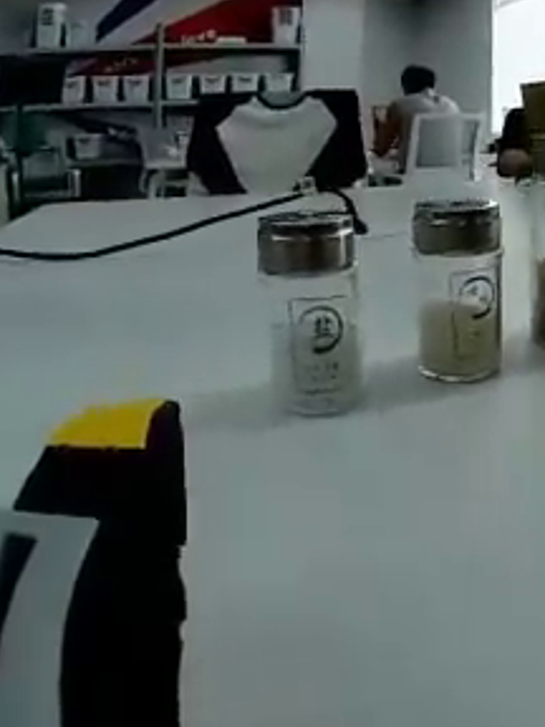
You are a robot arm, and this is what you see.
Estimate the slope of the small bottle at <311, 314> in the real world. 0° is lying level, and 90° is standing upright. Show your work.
Ends: lower <327, 415>; upper <301, 212>
Axis, upper to lower (right, down, forward): [0.13, 0.93, 0.35]
Up: [-0.10, -0.91, -0.40]
Result: 86 degrees.

